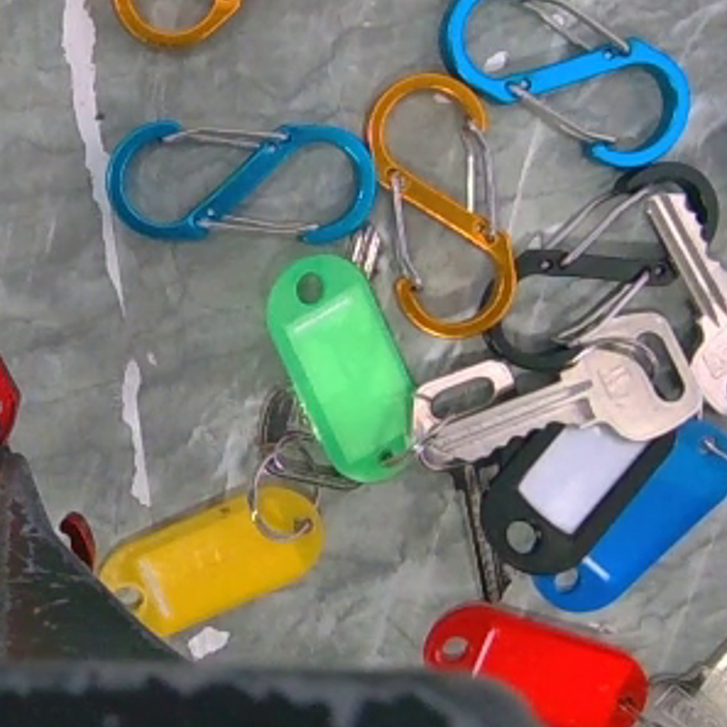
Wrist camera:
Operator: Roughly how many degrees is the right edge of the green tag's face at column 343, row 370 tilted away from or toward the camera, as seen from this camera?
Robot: Away from the camera by 26 deg
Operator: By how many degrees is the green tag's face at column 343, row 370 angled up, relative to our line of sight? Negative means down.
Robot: -10
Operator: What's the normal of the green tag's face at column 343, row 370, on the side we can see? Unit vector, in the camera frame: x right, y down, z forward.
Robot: x=0.44, y=0.15, z=-0.88
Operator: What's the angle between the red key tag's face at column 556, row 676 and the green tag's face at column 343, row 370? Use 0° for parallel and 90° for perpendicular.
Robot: 8 deg
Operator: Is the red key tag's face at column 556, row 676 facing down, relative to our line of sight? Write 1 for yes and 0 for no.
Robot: 1
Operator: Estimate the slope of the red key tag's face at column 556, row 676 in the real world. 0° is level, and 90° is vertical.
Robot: 4 deg
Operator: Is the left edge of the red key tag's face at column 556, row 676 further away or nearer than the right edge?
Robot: Nearer
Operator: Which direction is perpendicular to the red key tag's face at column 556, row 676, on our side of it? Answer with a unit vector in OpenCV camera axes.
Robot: x=0.32, y=0.12, z=-0.94
